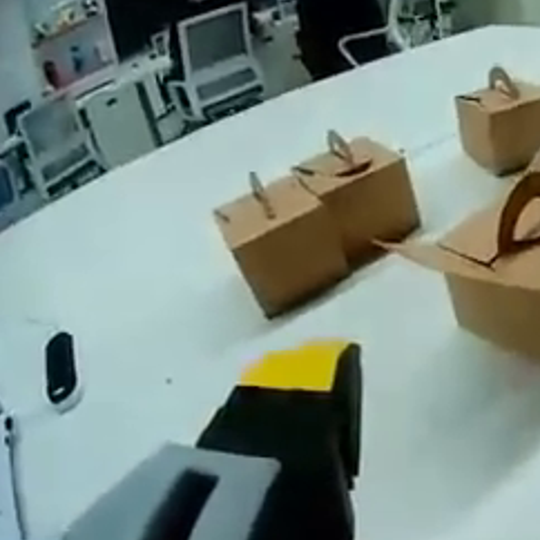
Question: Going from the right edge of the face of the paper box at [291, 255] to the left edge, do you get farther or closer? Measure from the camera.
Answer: closer

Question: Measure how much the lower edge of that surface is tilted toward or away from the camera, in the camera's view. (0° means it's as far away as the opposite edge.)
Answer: away from the camera by 25°

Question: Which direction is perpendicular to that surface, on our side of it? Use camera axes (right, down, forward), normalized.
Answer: (0.29, 0.42, -0.86)

